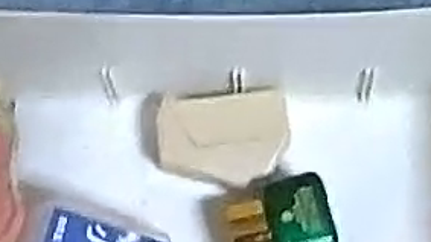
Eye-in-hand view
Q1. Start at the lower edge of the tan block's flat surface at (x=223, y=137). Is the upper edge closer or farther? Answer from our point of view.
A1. Farther.

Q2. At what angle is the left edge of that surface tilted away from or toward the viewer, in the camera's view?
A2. Away from the viewer by 2°.

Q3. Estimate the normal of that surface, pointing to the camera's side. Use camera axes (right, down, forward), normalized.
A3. (-0.03, -0.21, -0.98)

